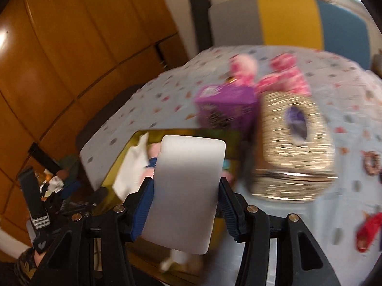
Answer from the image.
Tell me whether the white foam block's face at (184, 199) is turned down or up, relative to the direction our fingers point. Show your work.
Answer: Normal (right, down, forward): x=-0.13, y=-0.25, z=-0.96
Fingers: x=-0.04, y=-0.27, z=0.96
Result: Up
